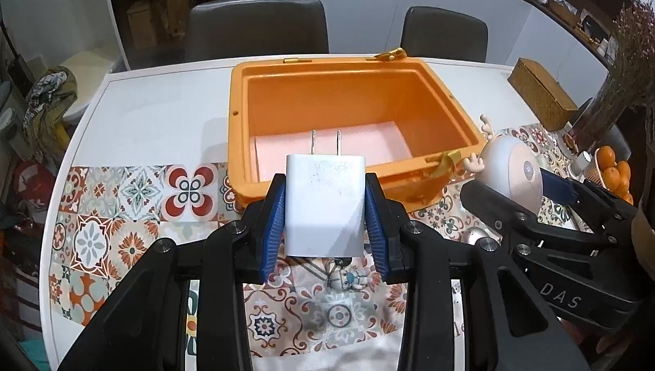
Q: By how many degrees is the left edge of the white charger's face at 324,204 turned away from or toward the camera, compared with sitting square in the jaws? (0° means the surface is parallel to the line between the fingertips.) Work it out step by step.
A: Normal (right, down, forward): (0.07, -0.11, -0.99)
Line between the fingertips: (1.00, 0.00, 0.03)
Result: 2° toward.
